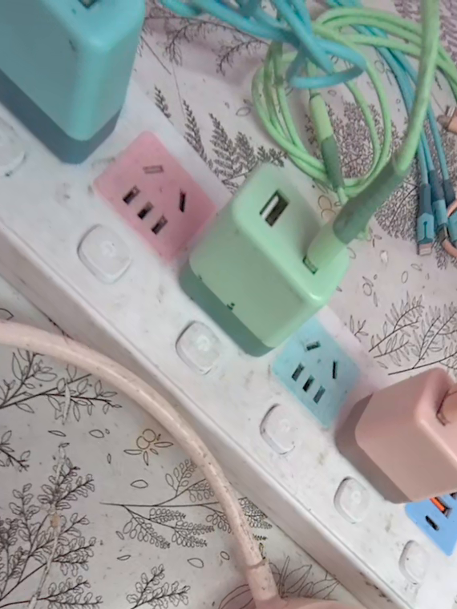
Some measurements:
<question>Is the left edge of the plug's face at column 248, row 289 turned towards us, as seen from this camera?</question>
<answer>no</answer>
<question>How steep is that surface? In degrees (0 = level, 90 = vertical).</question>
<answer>90 deg</answer>
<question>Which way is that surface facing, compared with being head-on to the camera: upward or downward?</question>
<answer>downward</answer>
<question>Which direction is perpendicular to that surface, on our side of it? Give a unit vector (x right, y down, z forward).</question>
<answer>[-0.51, 0.63, -0.59]</answer>
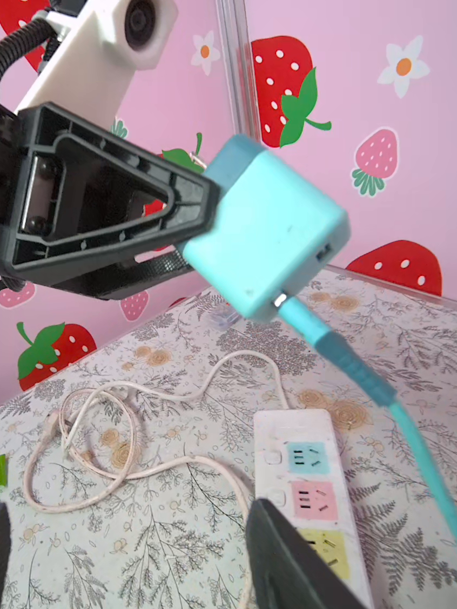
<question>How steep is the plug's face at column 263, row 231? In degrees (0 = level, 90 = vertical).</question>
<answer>51 deg</answer>
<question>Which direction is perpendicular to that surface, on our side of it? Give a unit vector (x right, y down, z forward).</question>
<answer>[-0.32, -0.11, -0.94]</answer>
